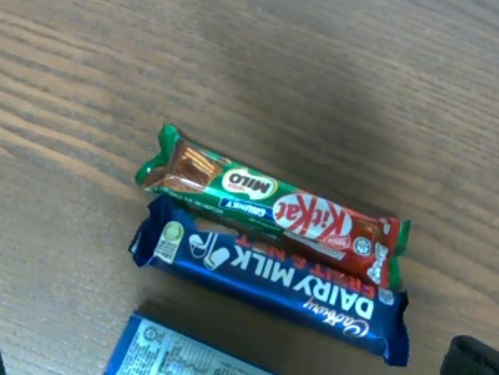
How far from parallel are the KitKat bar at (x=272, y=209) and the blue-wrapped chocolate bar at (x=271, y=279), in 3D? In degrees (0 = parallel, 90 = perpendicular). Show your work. Ends: right (x=408, y=268); left (x=145, y=153)
Axis, left to right (right, down, forward): [0.92, 0.40, 0.05]
Other ends: right (x=416, y=338); left (x=140, y=225)
Other axis, left to right: [0.92, 0.38, 0.06]
Result: 1 degree
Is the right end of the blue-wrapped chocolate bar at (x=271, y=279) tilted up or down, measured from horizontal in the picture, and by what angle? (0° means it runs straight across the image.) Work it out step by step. Ends: right (x=416, y=338); left (x=140, y=225)
Result: 22 degrees down
